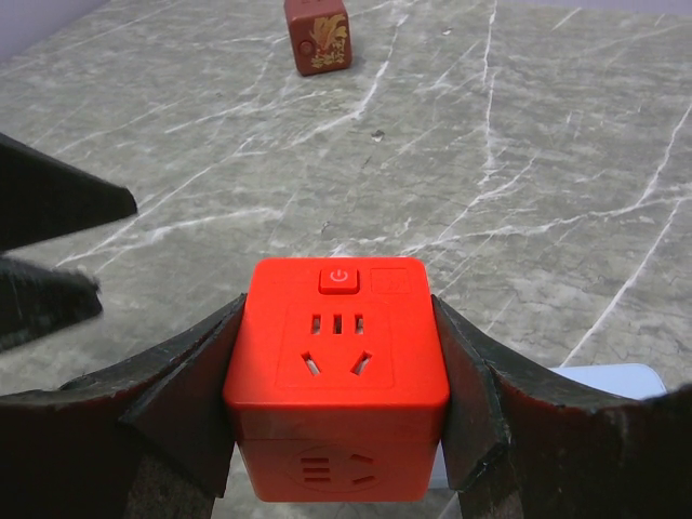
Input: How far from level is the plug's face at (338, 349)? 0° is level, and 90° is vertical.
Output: 13 degrees
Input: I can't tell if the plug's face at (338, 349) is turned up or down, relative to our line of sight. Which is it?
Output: up
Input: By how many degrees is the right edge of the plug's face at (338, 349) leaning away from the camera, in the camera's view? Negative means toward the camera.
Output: -2
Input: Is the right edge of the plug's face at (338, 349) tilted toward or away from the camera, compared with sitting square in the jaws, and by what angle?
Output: 0 degrees
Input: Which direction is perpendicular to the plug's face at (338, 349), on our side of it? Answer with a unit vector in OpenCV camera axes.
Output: (-0.02, -0.76, -0.64)
